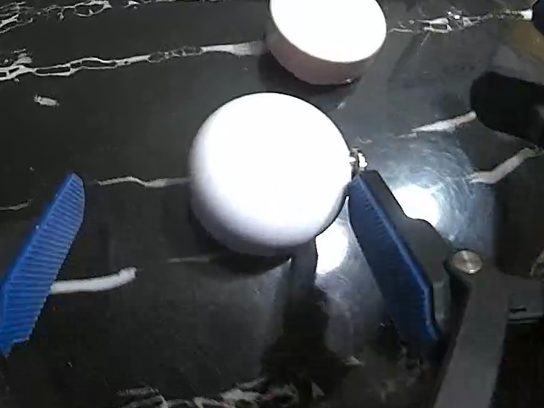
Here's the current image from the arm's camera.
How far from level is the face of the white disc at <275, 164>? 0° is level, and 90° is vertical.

2°

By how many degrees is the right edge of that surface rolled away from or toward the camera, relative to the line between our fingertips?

away by 1°

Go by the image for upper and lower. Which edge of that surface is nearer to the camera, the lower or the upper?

lower

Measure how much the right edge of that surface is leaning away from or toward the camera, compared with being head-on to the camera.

away by 9°

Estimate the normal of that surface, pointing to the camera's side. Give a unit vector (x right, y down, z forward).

(0.14, -0.28, -0.95)

